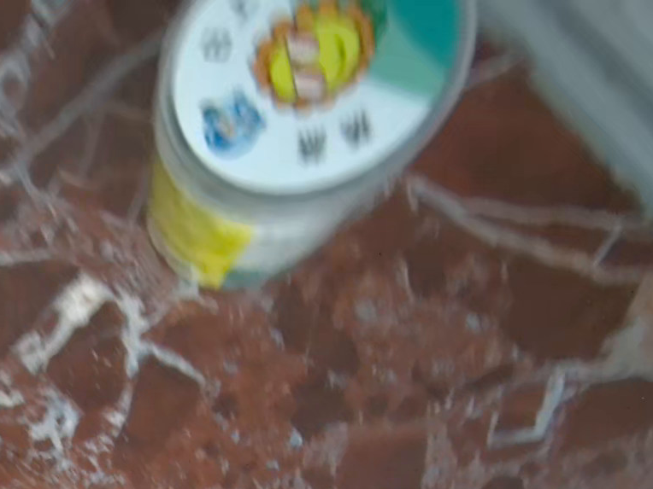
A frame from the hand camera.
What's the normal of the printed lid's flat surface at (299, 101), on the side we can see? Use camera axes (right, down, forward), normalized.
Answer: [0.25, -0.29, -0.92]
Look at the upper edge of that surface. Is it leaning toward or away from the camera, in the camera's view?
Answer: Away
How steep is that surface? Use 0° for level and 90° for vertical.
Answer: 1°
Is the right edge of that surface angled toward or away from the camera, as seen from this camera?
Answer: Away
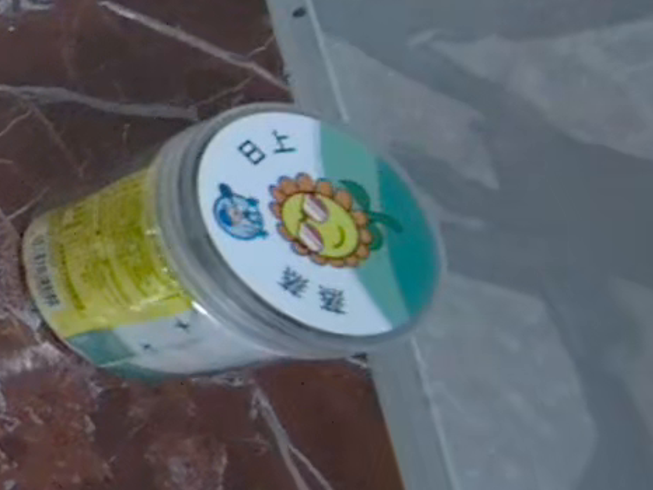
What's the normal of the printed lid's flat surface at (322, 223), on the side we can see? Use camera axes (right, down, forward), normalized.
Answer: [0.68, -0.29, -0.67]
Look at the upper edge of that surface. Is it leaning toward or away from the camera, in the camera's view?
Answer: Away
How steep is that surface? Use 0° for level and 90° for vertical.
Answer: 0°
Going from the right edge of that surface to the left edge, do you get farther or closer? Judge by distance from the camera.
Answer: Closer
